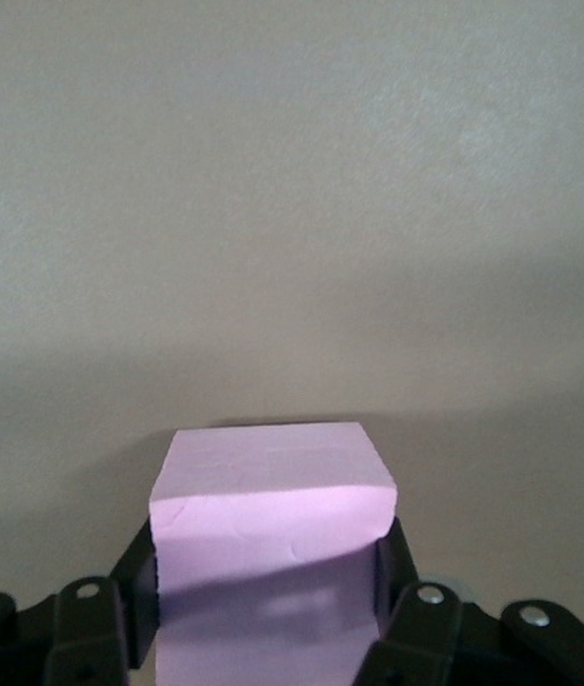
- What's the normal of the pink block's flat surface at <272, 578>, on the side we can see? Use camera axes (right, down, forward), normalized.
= (0.12, 0.19, -0.97)
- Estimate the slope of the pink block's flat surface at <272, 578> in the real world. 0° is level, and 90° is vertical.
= 4°
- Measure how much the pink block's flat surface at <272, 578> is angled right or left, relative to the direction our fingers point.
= right by 9°
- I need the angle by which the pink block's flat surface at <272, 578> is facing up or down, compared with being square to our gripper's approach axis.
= down by 7°
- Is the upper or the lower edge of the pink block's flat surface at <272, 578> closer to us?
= upper
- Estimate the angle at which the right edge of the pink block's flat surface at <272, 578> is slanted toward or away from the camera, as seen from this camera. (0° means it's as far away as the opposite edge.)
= away by 6°
